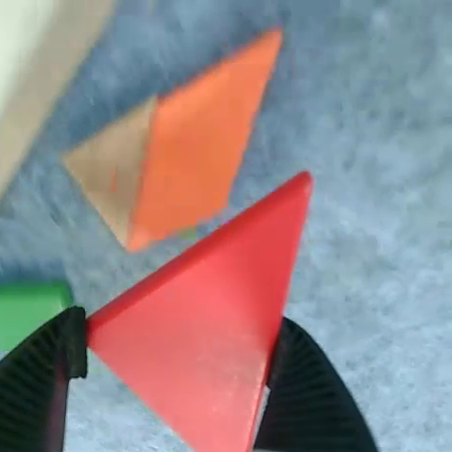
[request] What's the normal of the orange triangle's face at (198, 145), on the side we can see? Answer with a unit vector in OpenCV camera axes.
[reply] x=-0.01, y=0.54, z=-0.84
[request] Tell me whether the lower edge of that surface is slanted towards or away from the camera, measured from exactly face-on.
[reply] Away from the camera
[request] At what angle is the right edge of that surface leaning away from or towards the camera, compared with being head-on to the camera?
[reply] Towards the camera by 3 degrees
